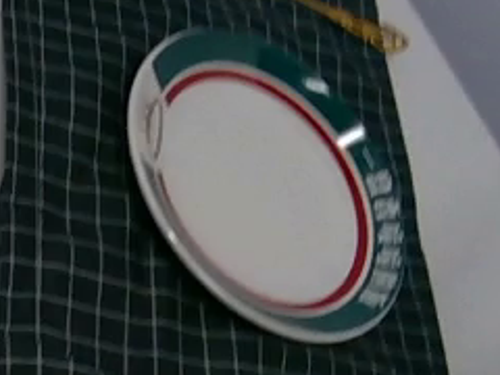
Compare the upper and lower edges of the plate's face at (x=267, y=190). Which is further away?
Upper
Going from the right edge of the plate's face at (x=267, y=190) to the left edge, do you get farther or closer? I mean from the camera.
Closer
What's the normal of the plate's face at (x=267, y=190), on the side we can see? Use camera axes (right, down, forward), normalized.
x=0.62, y=-0.47, z=-0.62
